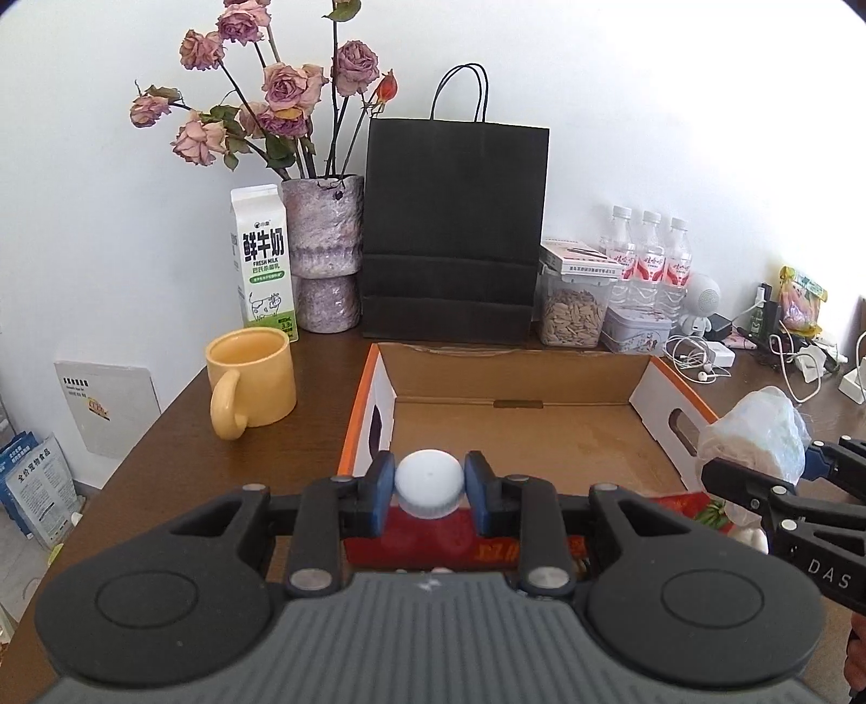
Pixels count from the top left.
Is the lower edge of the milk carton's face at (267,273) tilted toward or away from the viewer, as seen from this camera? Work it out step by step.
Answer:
Normal (right, down, forward): x=0.59, y=0.35, z=-0.72
Result: away from the viewer
